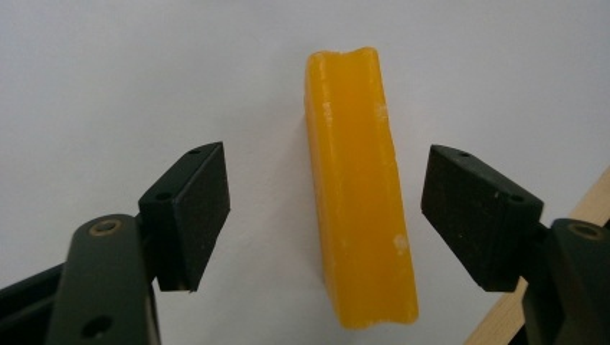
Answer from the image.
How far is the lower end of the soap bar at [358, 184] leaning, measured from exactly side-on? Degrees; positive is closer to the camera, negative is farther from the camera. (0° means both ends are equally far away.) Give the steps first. Ends: lower [380, 327]; upper [336, 48]
Axis, upper to lower (right, down, forward): x=0.13, y=0.98, z=-0.15
Result: 6
